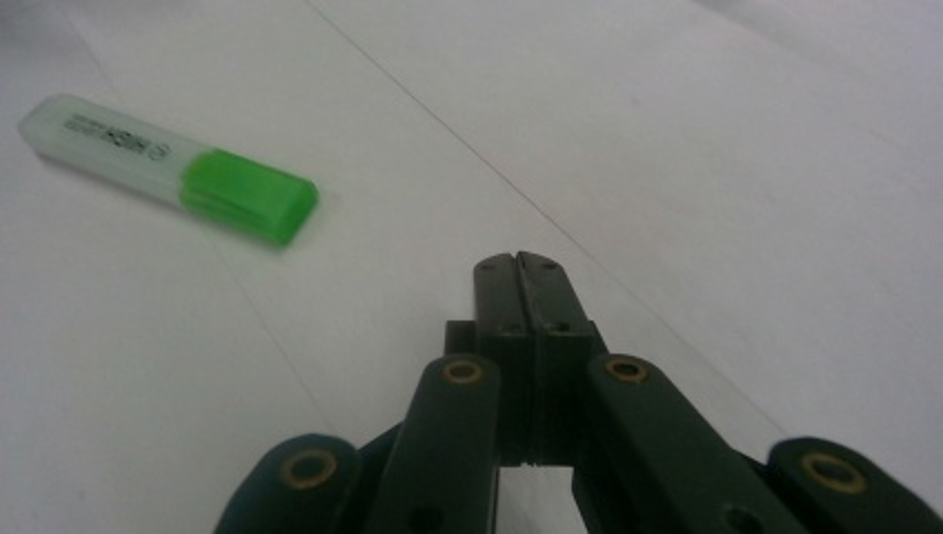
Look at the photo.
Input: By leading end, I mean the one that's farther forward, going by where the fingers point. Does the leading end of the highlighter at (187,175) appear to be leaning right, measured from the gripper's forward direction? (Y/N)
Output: N
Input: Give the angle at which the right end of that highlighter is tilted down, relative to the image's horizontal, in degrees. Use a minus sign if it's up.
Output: 21
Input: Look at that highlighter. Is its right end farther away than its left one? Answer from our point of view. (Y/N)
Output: N
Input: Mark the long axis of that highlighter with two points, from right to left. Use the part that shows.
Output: (309,221) and (23,113)
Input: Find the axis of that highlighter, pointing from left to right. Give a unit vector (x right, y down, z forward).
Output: [0.91, 0.33, -0.24]
